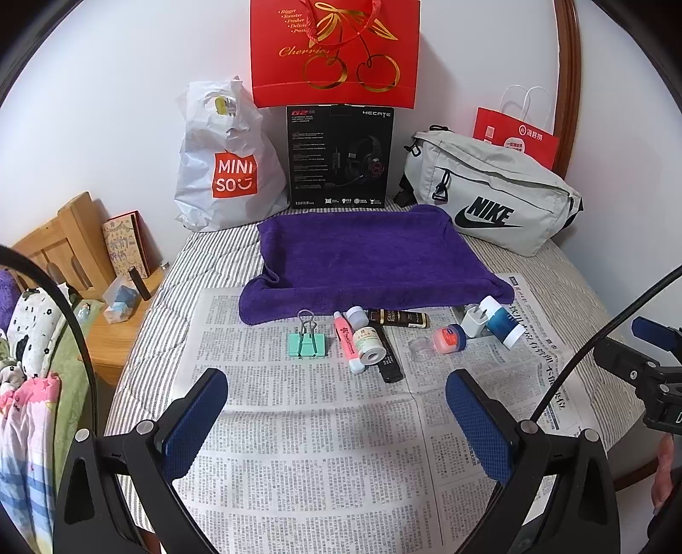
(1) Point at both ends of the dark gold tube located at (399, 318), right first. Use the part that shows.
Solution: (430, 321) and (367, 315)
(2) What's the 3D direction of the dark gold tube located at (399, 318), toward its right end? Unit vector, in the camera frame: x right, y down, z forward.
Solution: [0.99, 0.09, -0.04]
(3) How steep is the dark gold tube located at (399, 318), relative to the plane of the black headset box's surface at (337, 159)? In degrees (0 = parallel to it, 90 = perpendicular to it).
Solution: 10°
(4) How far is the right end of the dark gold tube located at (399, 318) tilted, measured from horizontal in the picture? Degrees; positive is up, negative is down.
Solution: -5
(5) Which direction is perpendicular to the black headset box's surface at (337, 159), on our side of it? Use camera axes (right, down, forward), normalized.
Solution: [0.08, 0.66, -0.75]
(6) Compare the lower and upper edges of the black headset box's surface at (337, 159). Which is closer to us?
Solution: upper
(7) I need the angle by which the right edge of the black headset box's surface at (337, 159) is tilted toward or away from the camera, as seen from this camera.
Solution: away by 4°
